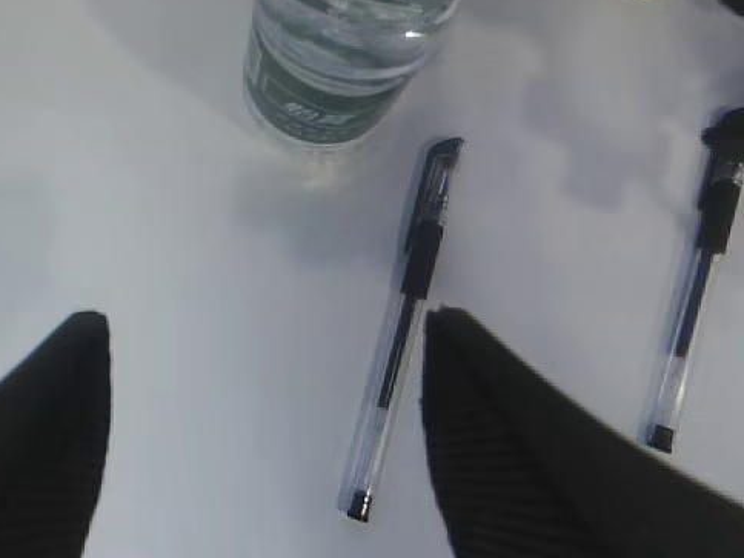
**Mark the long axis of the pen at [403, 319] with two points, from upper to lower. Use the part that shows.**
[450, 136] and [353, 518]

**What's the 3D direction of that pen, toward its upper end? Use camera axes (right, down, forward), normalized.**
(0.27, -0.96, 0.12)

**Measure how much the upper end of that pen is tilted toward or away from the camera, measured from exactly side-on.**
5 degrees away

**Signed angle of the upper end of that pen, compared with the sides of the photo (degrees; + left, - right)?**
-14

